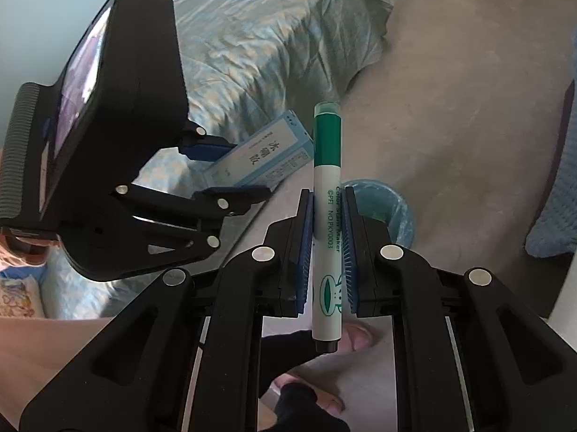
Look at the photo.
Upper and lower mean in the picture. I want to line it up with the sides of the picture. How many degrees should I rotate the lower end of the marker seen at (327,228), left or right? turn it 1 deg left
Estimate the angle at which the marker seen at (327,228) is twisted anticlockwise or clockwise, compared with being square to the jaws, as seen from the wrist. 1 deg anticlockwise
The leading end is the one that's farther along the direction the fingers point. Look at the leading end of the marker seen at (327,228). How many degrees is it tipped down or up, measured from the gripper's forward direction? 59 deg up
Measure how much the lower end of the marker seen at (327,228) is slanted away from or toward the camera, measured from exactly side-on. 5 deg away
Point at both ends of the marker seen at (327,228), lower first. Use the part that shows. (329,352) and (326,102)
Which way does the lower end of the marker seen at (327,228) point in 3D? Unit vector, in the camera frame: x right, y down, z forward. [0.00, 1.00, 0.03]
